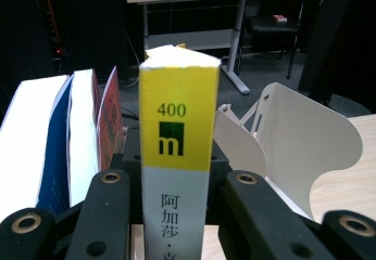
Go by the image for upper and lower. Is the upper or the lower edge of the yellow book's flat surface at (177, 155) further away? the lower edge
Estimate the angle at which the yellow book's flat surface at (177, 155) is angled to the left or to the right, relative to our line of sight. 1 degree to the right
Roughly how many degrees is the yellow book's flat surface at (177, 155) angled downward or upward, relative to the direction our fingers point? 4 degrees downward
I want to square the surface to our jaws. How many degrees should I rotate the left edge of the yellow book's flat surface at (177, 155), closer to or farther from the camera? turn it 7 degrees closer to the camera
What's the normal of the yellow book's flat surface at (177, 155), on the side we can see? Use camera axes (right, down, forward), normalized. (0.05, 0.37, -0.93)
